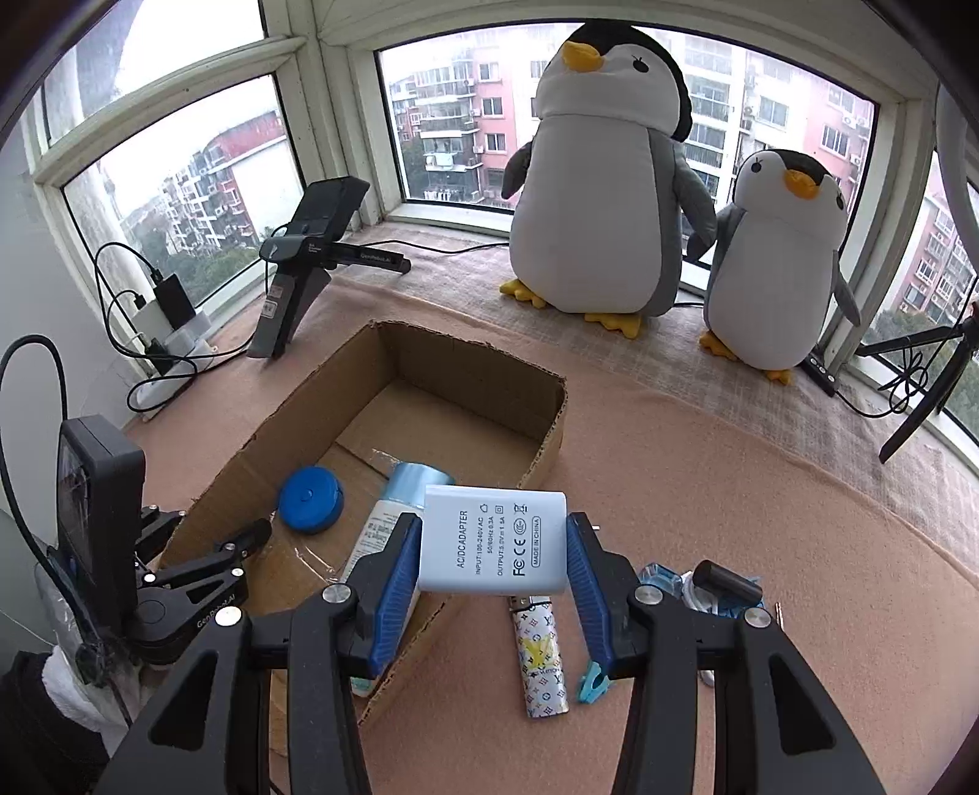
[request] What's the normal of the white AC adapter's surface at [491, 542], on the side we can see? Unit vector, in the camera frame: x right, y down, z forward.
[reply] (0.01, -0.51, -0.86)
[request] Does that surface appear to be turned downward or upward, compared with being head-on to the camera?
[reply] upward
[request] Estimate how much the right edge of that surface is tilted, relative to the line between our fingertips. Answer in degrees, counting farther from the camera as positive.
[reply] 1
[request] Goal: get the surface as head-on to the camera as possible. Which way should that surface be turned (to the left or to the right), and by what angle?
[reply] turn it to the left by 1°
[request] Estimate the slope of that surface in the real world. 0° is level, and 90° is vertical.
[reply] 11°
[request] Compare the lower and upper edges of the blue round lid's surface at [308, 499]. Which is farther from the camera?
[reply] the upper edge
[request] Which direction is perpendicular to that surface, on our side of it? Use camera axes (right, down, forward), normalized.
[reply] (-0.05, -0.64, -0.77)
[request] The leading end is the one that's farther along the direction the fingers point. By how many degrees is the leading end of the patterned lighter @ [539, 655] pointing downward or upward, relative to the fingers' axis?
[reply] upward by 38°
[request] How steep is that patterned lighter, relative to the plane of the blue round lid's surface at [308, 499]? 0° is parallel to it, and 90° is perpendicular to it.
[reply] 1°
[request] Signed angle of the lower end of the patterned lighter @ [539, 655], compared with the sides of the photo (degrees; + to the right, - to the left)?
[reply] 9
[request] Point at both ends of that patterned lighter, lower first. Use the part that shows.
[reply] [549, 716] and [529, 594]
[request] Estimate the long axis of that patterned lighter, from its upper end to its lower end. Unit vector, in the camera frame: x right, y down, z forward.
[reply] (0.12, 0.74, -0.66)
